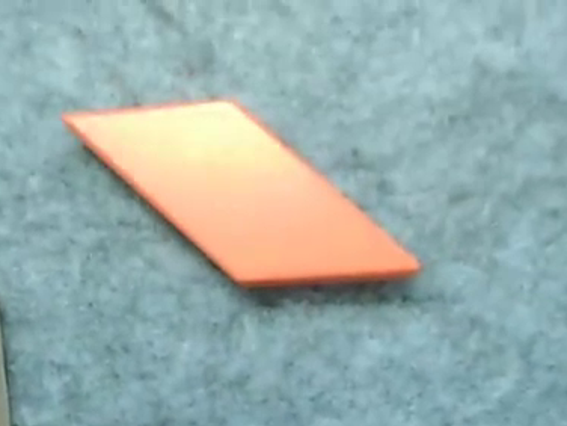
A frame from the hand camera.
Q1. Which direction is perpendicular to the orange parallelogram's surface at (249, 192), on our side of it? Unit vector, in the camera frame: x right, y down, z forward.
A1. (-0.06, -0.20, -0.98)

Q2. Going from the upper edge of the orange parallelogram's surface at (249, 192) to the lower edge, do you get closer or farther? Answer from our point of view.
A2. closer

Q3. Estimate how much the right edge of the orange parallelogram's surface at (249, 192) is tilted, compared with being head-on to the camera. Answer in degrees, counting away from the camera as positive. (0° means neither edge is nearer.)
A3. -6

